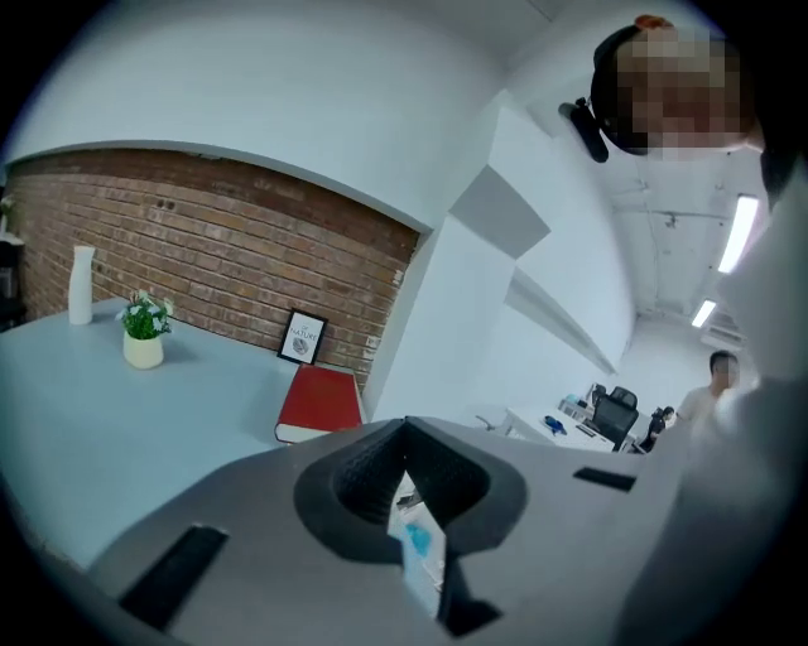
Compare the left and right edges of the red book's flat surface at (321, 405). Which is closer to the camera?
the left edge
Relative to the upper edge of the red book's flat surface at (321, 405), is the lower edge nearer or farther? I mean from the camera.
nearer
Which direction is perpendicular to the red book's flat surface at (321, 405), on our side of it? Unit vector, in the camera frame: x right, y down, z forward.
(0.35, -0.93, -0.12)
